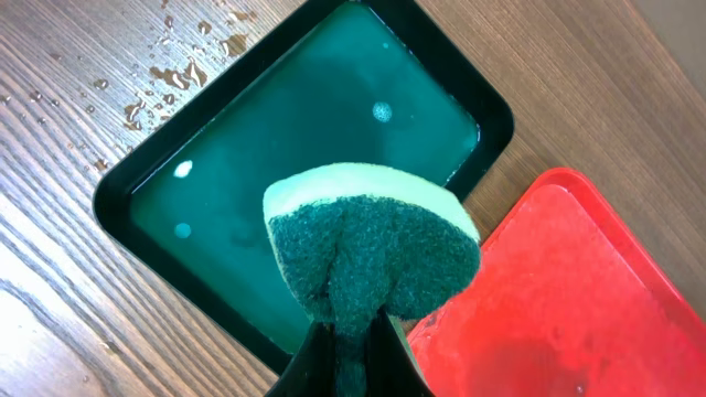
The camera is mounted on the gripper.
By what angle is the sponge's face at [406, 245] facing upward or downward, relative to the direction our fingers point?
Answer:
2 degrees down
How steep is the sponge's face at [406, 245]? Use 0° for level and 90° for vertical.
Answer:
35 degrees
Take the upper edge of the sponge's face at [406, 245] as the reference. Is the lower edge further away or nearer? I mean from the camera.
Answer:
further away
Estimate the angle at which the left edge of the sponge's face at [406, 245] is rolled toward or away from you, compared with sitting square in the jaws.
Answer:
6 degrees toward
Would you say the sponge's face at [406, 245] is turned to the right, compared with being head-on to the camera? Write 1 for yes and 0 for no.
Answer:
1
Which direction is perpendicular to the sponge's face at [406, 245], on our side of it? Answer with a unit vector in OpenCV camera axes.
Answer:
(0.11, 0.47, -0.88)
